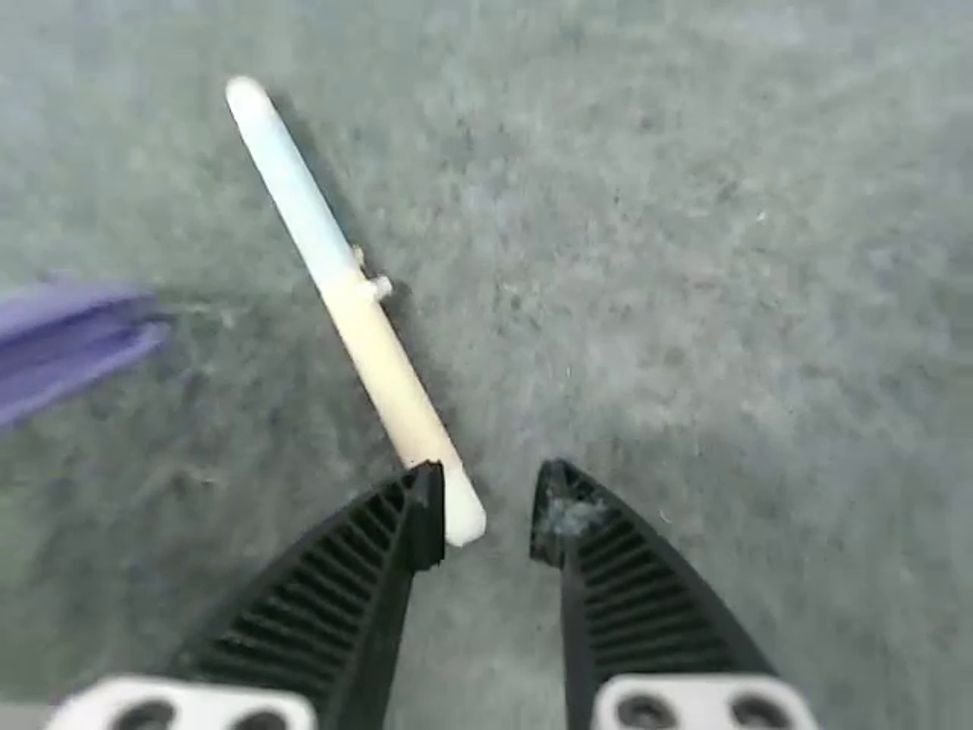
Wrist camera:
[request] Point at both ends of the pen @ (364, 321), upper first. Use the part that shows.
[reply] (234, 78) and (479, 537)
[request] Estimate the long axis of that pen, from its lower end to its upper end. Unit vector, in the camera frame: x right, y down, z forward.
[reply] x=-0.48, y=-0.82, z=0.32
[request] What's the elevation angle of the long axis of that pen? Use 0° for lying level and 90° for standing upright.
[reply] 1 deg.
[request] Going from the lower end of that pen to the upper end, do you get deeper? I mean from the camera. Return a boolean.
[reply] True
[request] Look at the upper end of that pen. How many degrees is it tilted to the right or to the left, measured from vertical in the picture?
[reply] 28 deg left.
